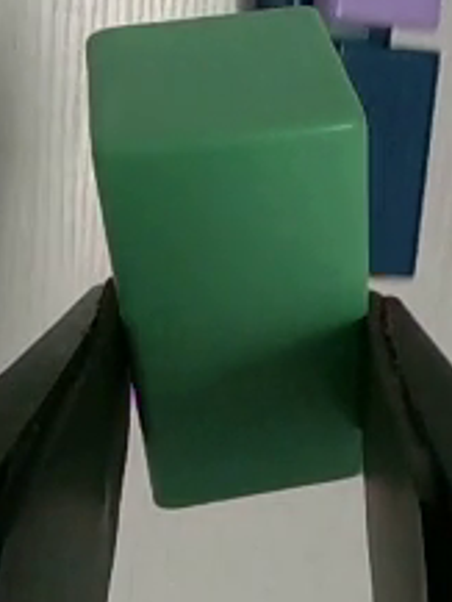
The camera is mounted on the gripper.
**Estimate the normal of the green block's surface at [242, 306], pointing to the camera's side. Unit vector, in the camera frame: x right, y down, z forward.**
[0.10, 0.64, -0.76]

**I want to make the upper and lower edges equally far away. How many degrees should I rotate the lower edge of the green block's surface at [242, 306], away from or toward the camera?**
Turn it 41 deg toward the camera.

